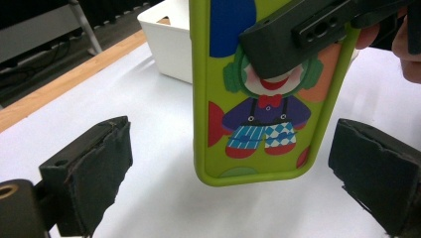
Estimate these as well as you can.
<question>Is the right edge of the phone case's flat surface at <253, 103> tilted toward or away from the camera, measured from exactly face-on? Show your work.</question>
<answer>Normal (right, down, forward): [0.14, 0.51, -0.85]
Result: Away</answer>
